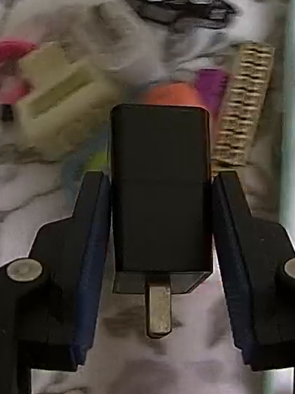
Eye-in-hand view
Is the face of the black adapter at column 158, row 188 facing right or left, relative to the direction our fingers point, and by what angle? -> right by 10 degrees
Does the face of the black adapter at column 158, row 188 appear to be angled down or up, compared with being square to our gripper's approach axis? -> up
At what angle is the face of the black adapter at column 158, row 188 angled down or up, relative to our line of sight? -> up by 7 degrees
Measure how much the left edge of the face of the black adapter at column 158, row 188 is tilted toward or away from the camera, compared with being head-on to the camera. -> toward the camera by 9 degrees
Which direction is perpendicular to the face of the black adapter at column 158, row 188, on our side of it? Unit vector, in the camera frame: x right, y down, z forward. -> [0.13, -0.10, -0.99]
